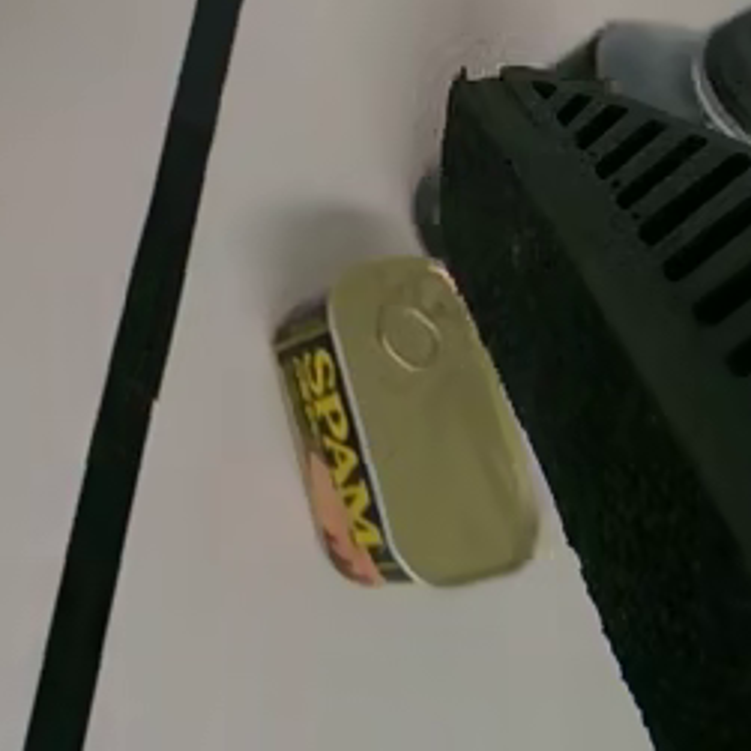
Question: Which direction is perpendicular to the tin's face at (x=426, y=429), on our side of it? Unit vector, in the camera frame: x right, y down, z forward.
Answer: x=0.46, y=-0.22, z=-0.86

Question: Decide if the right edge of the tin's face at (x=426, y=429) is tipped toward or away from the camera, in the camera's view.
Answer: Away.

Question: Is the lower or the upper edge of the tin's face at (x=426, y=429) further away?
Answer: Upper.

